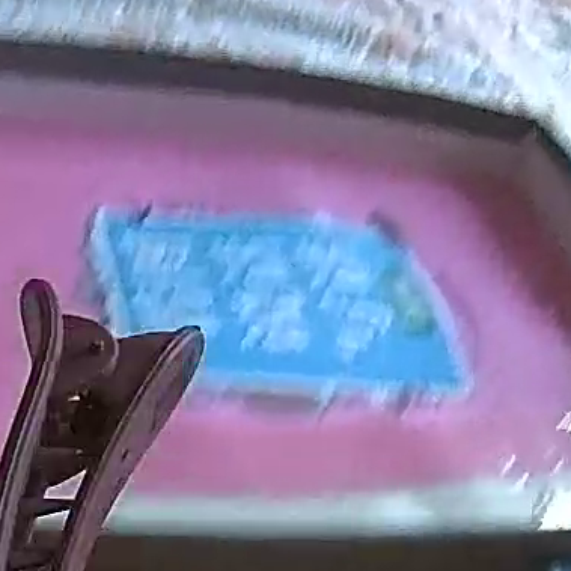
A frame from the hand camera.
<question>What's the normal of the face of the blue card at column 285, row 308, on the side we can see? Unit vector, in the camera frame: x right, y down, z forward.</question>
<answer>x=0.29, y=-0.74, z=-0.60</answer>
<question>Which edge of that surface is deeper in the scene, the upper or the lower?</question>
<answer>The upper edge.</answer>
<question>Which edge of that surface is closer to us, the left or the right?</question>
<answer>The left edge.</answer>
